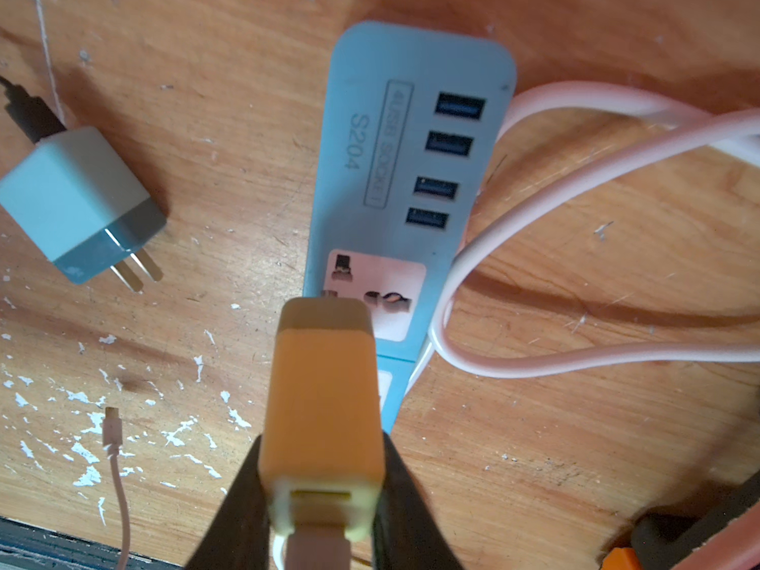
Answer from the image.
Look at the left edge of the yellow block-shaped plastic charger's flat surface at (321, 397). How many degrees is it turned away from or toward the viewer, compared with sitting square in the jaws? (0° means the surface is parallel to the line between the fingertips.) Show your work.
Normal (right, down, forward): x=0.09, y=-0.61, z=-0.79
Line between the fingertips: x=0.99, y=0.00, z=0.16
Result: away by 2°
